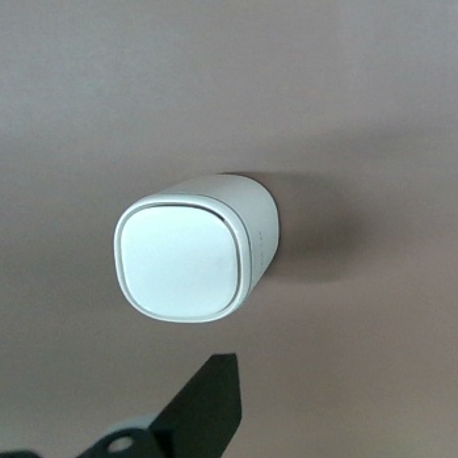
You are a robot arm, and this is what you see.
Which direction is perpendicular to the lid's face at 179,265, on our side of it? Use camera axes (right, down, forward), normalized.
x=-0.37, y=0.32, z=-0.87

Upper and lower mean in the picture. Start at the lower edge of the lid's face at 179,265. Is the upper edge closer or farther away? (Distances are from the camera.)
closer

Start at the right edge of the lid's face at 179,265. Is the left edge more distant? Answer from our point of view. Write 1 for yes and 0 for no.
1

